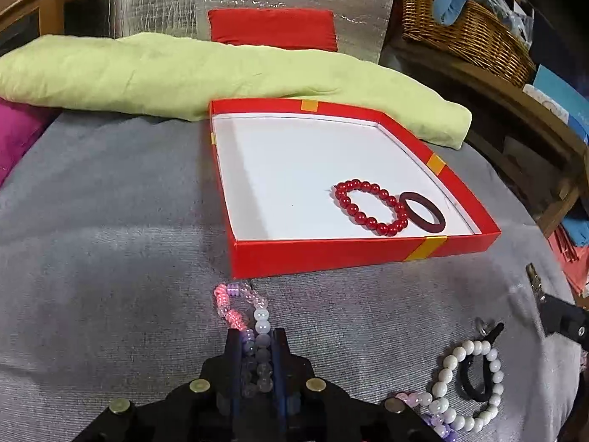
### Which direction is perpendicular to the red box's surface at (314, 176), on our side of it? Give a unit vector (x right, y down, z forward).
[0.18, -0.73, -0.66]

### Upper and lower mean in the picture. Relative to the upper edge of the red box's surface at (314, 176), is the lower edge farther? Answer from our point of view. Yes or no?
No.

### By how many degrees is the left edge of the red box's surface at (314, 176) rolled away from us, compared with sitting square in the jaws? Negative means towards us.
-3

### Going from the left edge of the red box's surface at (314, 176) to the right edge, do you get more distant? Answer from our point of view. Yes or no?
Yes.

